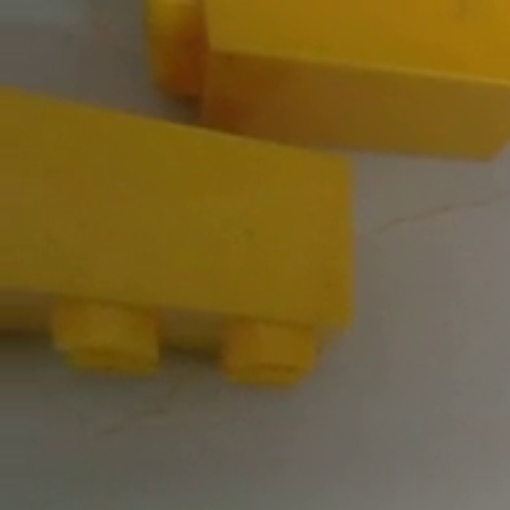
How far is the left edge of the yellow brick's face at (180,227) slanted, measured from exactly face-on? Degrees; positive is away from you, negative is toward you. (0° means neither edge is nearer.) -2
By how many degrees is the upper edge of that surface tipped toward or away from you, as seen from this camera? Away from me by 11°
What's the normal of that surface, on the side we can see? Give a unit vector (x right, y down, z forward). (0.08, -0.18, -0.98)
